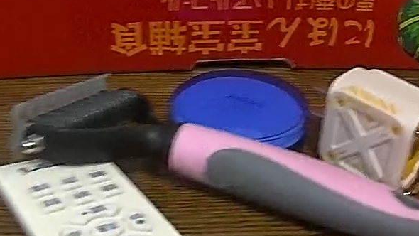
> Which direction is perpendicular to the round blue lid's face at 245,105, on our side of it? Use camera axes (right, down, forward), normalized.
x=0.02, y=-0.82, z=-0.57
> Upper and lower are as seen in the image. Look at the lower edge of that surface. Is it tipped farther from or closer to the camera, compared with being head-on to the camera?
closer to the camera
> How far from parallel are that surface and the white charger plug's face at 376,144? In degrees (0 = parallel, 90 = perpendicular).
86°
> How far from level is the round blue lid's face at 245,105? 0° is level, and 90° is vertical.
1°
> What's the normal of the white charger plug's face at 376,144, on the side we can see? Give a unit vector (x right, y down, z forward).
x=-0.66, y=0.35, z=-0.66
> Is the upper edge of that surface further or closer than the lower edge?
closer
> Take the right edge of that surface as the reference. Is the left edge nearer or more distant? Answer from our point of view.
more distant
